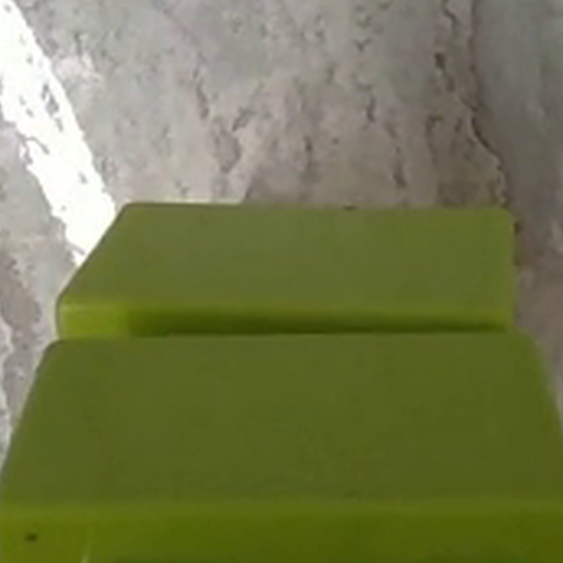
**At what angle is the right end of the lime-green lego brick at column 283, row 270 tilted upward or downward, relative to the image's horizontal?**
2° upward.

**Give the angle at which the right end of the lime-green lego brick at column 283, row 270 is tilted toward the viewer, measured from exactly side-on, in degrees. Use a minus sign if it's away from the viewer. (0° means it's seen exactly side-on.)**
2

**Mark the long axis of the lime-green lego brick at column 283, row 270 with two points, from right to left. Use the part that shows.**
column 511, row 262 and column 55, row 279

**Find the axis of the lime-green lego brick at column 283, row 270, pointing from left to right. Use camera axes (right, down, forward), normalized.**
x=1.00, y=-0.04, z=-0.03

